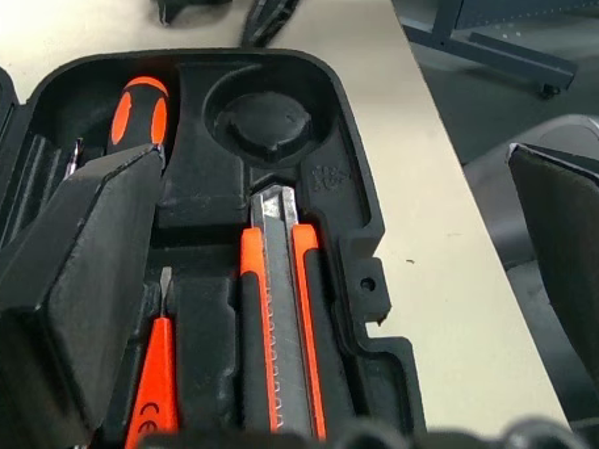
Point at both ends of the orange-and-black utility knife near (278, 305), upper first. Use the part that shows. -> (273, 185) and (283, 440)
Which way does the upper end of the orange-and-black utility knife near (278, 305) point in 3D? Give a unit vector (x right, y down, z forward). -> (-0.07, -0.81, 0.59)
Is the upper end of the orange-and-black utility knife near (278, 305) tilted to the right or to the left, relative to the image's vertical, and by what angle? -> 2° left
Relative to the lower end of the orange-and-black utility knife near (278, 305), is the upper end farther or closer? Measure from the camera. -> farther
